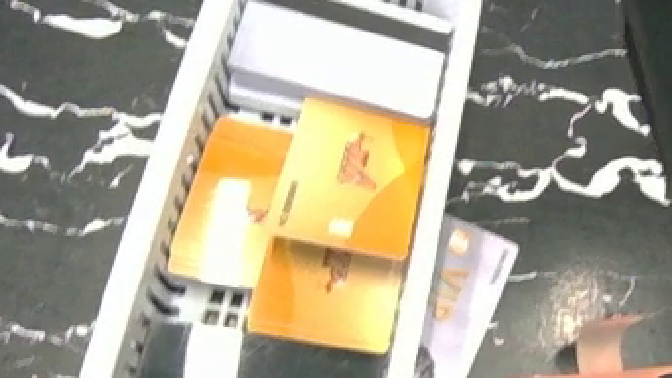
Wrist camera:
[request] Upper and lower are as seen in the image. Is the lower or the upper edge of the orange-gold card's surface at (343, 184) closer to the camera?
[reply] lower
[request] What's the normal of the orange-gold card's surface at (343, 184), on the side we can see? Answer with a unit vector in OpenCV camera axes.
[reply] [0.10, -0.65, -0.76]
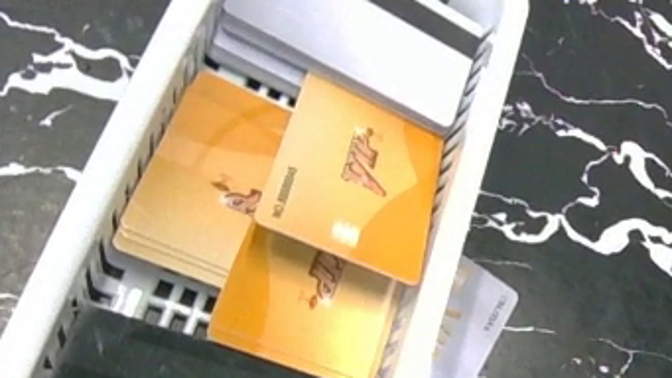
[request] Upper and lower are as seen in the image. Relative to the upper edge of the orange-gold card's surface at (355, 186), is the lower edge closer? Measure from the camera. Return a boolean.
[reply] true
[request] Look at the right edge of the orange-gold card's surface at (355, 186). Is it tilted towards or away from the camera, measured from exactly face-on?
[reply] away
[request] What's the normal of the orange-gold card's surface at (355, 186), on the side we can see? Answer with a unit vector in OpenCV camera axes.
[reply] [0.35, -0.65, -0.67]
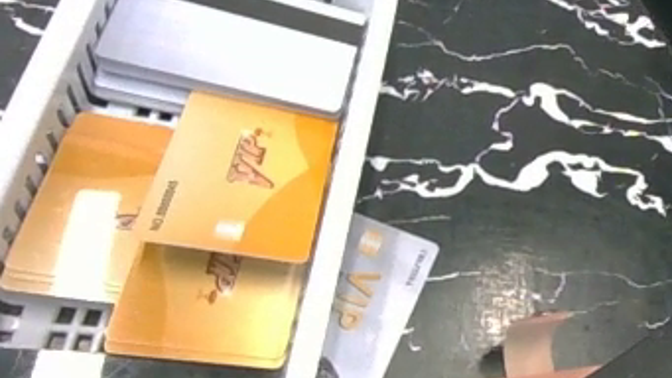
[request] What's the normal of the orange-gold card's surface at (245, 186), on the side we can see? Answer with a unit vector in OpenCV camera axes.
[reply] [0.17, -0.68, -0.72]
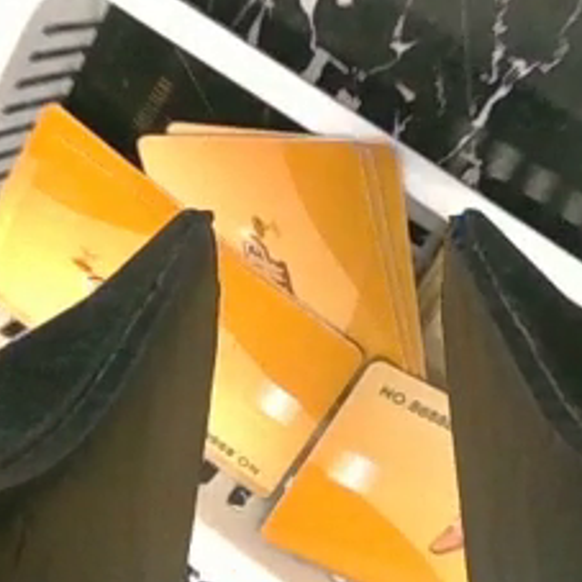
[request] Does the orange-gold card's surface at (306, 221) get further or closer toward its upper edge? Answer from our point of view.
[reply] closer
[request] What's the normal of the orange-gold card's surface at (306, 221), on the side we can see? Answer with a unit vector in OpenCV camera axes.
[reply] [-0.45, 0.54, -0.71]
